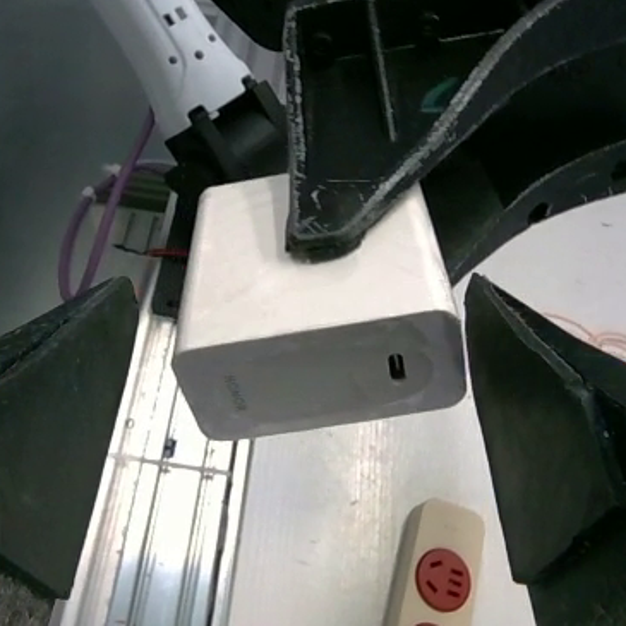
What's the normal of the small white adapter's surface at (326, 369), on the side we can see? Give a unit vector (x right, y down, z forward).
[0.03, 0.64, -0.77]
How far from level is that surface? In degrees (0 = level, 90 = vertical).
65 degrees
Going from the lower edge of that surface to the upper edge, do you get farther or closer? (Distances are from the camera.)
Closer
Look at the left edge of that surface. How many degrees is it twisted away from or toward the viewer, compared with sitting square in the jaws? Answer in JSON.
{"direction": "toward", "degrees": 3}
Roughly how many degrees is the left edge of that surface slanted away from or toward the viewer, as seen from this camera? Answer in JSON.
{"direction": "toward", "degrees": 3}
